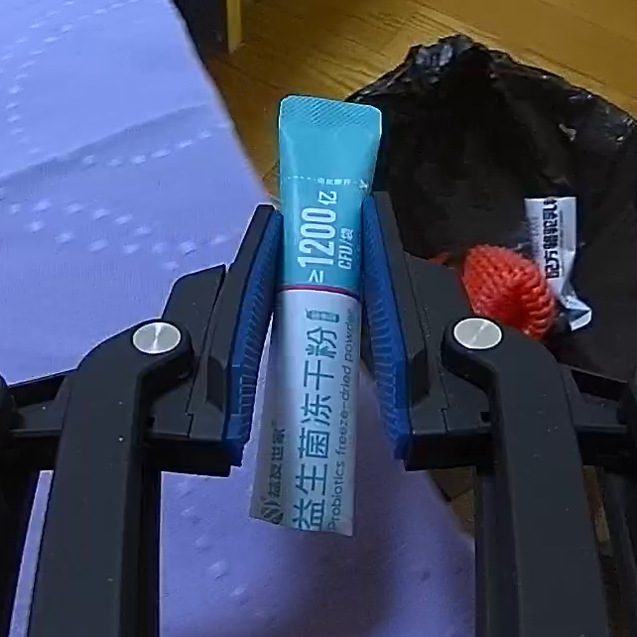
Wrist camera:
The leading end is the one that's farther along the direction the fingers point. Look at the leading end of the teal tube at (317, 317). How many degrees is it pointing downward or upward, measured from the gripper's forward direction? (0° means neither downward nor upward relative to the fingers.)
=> Up by 32°
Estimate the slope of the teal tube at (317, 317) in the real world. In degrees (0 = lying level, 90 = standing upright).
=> 4°
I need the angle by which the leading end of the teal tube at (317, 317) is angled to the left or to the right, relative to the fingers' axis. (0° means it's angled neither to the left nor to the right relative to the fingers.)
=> Right by 6°
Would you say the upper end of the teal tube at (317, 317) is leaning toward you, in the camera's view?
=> Nope
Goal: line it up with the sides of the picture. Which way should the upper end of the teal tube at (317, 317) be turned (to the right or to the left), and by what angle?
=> Turn it left by 5°
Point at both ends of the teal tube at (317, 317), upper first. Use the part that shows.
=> (335, 99) and (297, 531)
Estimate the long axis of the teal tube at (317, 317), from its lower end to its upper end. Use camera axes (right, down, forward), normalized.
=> (0.08, -0.94, 0.33)
